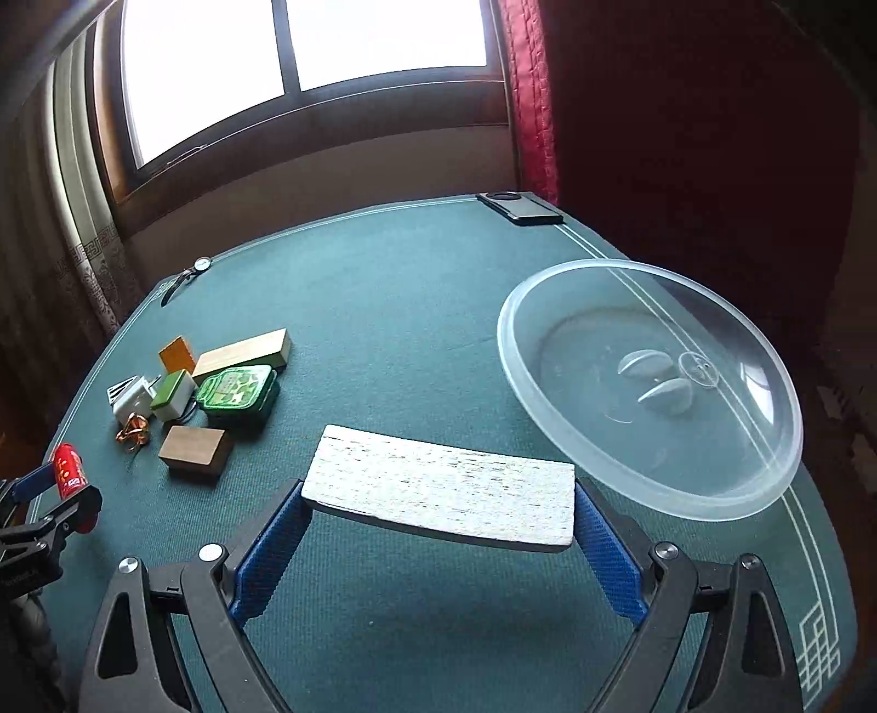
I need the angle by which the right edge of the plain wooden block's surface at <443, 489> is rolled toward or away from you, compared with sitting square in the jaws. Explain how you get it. Normal (right, down, forward): [-0.01, -0.69, -0.72]
Line between the fingertips: [1.00, 0.00, -0.01]
Result: Toward me by 1 deg
